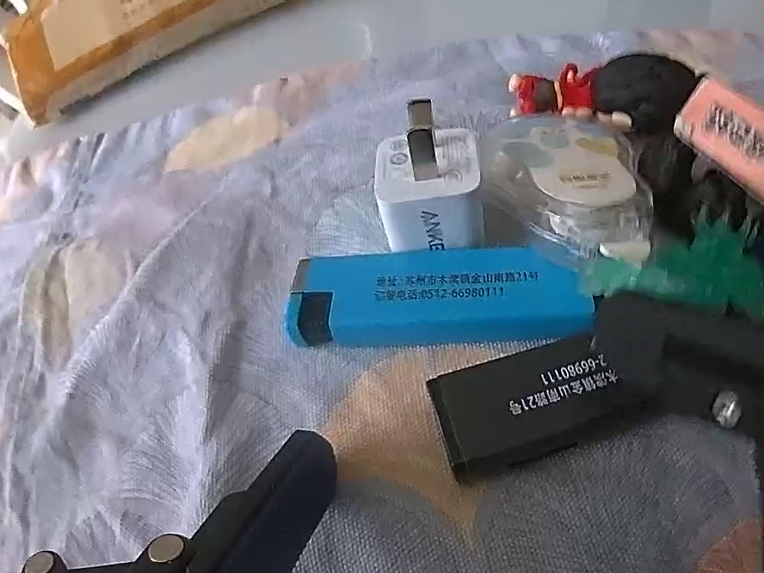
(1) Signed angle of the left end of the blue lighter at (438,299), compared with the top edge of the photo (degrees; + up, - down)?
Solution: -2
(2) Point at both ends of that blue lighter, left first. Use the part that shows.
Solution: (284,303) and (593,295)
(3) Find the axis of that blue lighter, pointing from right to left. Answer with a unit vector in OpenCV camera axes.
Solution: [-0.98, 0.03, 0.22]
